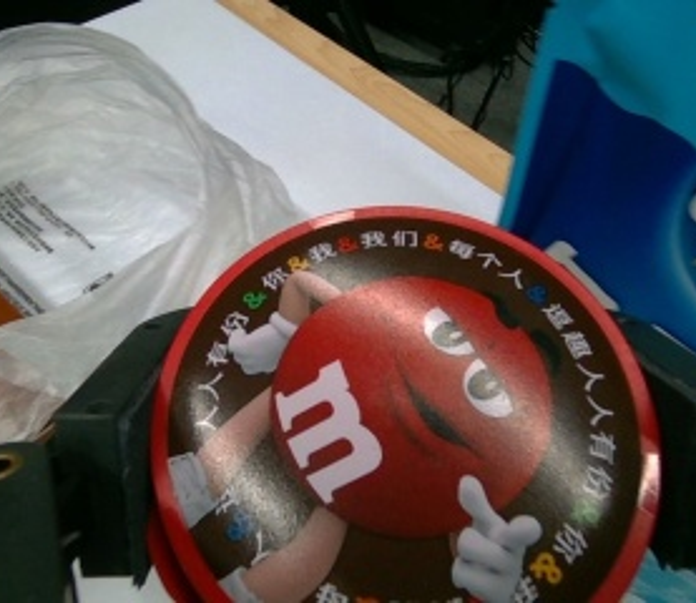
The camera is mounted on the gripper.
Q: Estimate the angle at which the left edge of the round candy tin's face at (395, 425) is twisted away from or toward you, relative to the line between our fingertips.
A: 2° away from me
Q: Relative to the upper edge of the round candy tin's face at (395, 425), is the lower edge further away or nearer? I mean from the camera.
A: nearer
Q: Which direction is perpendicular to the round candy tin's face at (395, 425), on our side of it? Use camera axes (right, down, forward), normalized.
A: (-0.01, -0.39, -0.92)
